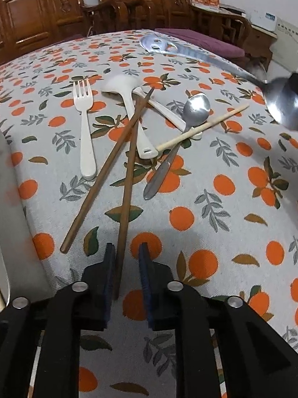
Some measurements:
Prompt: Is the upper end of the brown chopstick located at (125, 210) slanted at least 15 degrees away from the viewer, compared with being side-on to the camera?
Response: yep

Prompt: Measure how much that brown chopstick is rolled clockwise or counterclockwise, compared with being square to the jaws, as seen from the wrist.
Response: 8 degrees CW

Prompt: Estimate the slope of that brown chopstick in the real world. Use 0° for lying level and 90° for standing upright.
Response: 2 degrees

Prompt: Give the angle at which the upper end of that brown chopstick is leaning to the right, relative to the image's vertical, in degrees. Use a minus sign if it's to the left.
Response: 7

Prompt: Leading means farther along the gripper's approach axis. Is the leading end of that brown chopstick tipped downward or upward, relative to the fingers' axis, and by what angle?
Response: 47 degrees up

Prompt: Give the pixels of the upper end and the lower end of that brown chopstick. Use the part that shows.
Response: (135, 121) and (115, 299)

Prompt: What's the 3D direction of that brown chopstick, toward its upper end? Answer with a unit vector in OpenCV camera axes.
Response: x=0.05, y=-0.87, z=0.48

